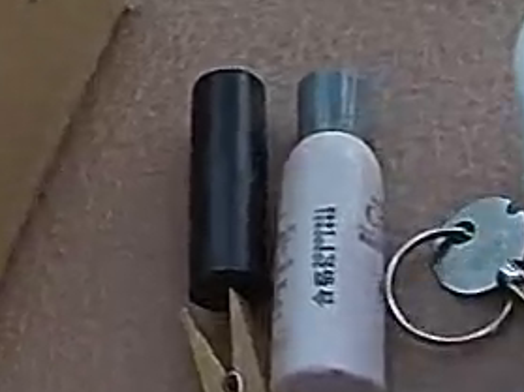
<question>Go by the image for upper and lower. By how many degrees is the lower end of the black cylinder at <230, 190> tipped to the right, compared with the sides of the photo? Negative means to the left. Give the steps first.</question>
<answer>Ends: lower <230, 314>; upper <231, 66>
Result: 0</answer>
